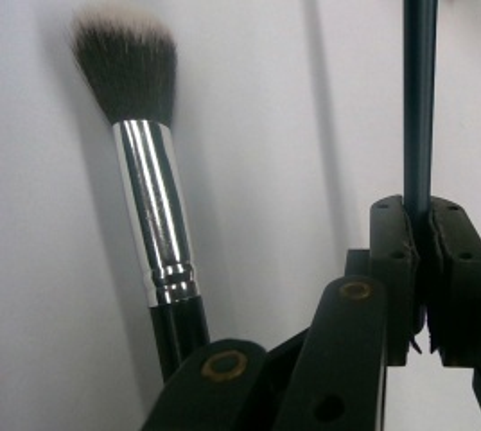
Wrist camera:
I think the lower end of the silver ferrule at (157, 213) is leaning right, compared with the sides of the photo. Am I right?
yes
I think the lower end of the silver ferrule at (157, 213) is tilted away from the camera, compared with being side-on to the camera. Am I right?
no
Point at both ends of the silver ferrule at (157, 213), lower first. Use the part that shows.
(174, 302) and (140, 121)
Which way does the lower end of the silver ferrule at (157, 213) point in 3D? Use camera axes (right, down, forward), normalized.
(0.19, 0.97, -0.16)
